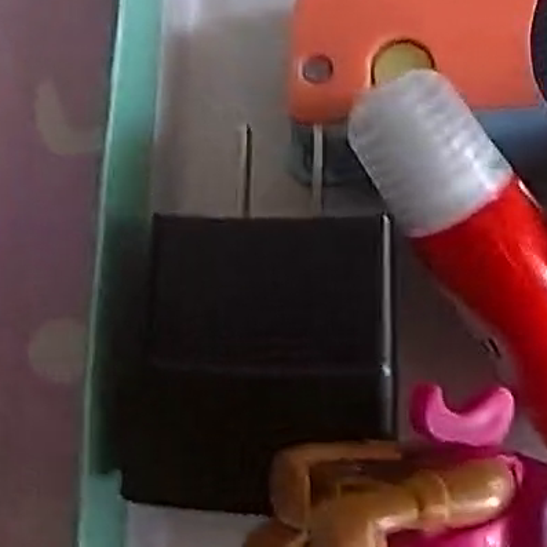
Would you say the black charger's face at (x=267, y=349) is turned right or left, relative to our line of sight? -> Left.
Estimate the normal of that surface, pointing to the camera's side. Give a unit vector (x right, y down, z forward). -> [-0.17, -0.07, -0.98]
